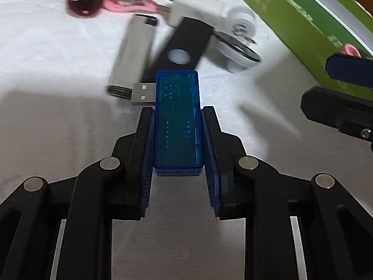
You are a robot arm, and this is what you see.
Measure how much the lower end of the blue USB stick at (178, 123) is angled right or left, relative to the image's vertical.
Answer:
0 degrees
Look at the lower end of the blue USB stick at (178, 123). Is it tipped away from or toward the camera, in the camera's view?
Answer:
Toward
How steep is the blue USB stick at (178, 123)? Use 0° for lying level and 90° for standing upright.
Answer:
9 degrees
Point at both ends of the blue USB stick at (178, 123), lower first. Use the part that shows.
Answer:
(177, 175) and (178, 70)
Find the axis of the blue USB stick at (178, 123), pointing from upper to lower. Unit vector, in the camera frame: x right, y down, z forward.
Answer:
[0.01, 0.96, -0.26]
